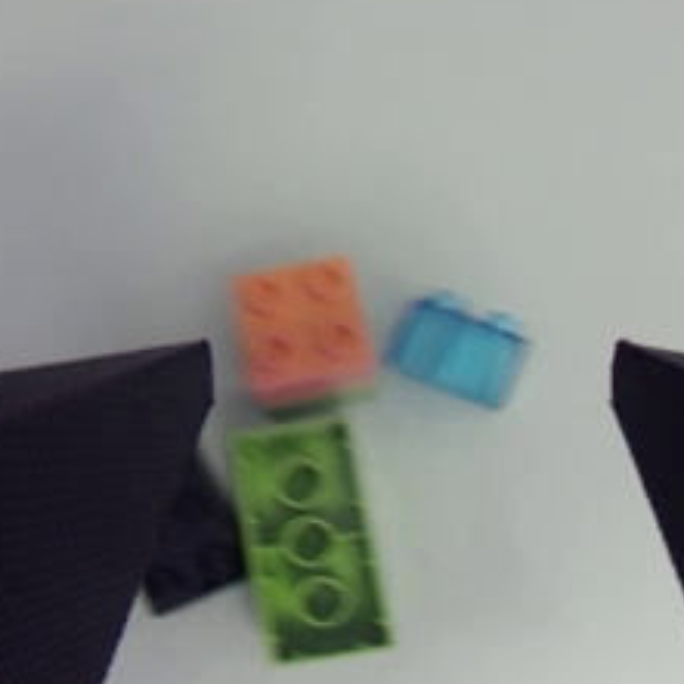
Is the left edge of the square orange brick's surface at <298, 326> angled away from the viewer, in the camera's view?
yes

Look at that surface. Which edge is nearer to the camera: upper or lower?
lower

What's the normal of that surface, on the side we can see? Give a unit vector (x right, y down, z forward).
x=-0.12, y=-0.33, z=-0.94

